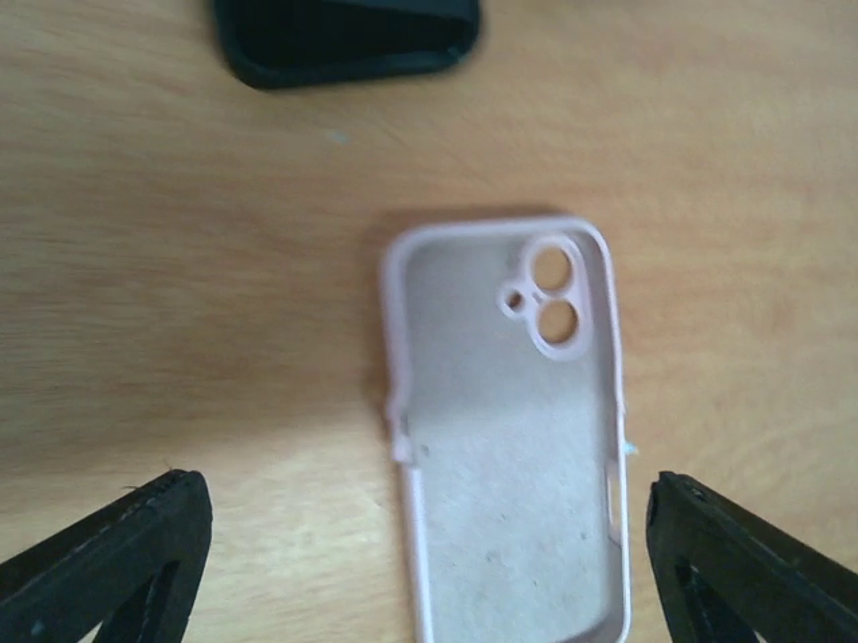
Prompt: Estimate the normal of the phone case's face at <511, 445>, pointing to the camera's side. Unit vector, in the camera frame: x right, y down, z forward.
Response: x=0.34, y=0.05, z=-0.94

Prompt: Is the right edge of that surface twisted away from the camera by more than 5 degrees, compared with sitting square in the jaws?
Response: Yep.

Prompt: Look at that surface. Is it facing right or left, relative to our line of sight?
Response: Right.

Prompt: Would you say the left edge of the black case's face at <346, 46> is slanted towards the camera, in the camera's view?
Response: Yep.

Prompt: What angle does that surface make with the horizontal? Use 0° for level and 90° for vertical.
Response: 2 degrees.

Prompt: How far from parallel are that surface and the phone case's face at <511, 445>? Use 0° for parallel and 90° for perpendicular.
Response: 2 degrees.

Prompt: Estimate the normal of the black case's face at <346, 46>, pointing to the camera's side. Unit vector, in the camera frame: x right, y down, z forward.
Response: x=0.32, y=0.06, z=-0.95

